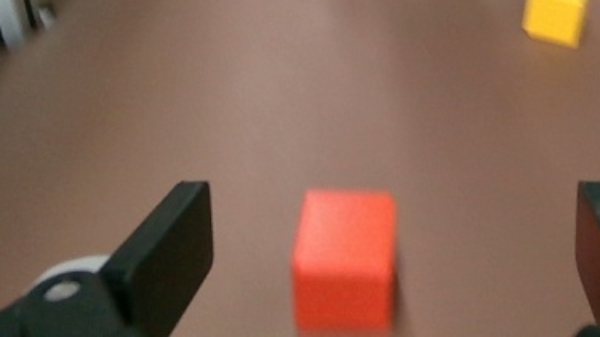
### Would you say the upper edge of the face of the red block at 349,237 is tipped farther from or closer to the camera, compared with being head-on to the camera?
farther

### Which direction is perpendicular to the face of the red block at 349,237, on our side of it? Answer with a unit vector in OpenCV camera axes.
[-0.03, -0.72, -0.69]

